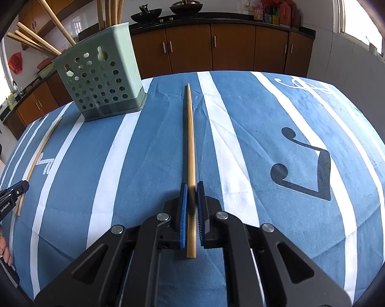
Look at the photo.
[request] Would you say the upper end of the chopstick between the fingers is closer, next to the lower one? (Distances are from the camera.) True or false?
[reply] False.
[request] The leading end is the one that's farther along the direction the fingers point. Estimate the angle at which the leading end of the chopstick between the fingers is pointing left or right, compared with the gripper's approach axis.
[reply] Left by 2°.
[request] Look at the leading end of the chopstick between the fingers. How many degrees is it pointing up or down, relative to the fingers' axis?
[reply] Up by 35°.
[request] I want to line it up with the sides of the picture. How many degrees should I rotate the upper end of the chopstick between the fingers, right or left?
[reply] Turn it right by 1°.
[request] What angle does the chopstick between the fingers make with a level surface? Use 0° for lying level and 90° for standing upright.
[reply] 0°.
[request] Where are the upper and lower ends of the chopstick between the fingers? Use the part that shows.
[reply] (189, 83) and (193, 258)
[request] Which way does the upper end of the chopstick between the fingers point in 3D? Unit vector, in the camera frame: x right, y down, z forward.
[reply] (-0.02, -0.78, 0.63)
